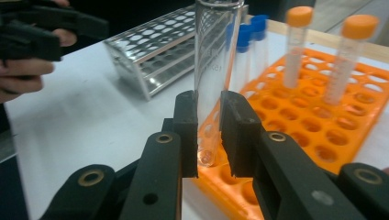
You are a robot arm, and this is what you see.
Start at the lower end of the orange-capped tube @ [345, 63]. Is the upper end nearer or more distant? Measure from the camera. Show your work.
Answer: Ends: upper [363, 15]; lower [330, 104]
Axis, lower to upper (right, down, forward): (-0.21, -0.69, -0.69)
Result: Nearer
